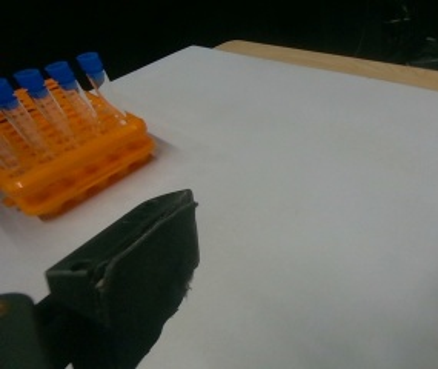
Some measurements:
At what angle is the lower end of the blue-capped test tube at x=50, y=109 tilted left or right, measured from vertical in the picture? Right by 35 degrees
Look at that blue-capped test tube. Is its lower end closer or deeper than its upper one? Deeper
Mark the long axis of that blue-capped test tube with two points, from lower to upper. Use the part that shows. x=75, y=145 and x=22, y=70
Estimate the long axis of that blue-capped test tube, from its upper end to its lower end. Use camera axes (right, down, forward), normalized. [0.21, 0.69, 0.69]
